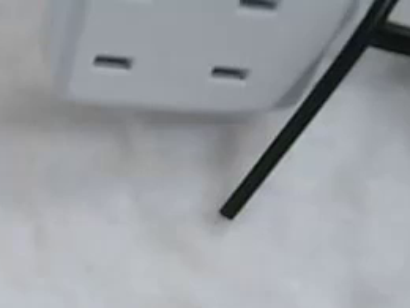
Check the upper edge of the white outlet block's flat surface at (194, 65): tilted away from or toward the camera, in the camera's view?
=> Toward
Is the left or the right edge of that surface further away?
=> Right
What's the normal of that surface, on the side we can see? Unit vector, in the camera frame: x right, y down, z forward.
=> x=0.23, y=0.70, z=-0.67
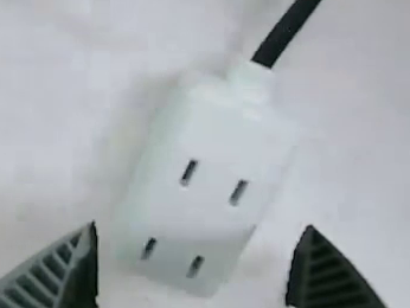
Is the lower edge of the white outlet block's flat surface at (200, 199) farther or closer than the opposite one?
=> Farther
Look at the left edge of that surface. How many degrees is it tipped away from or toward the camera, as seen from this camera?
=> Toward by 4 degrees
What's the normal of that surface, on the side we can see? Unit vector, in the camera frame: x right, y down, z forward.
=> x=0.07, y=0.40, z=-0.91
